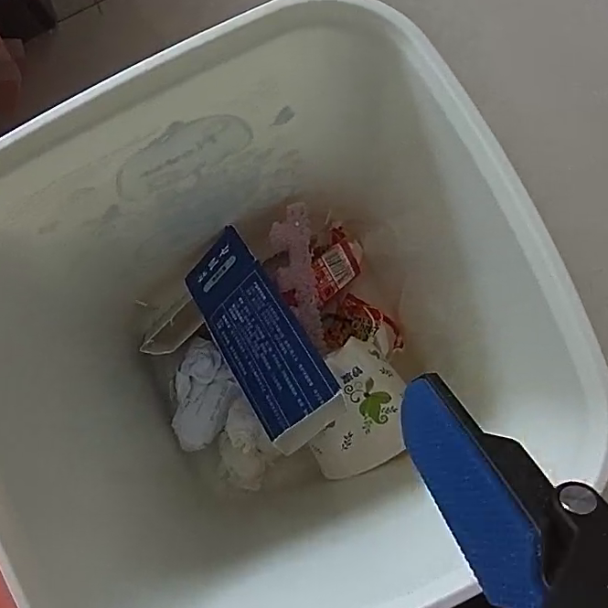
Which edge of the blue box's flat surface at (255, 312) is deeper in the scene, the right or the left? left
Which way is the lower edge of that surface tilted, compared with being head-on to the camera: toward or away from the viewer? toward
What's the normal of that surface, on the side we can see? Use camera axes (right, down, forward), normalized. x=-0.55, y=-0.20, z=-0.81
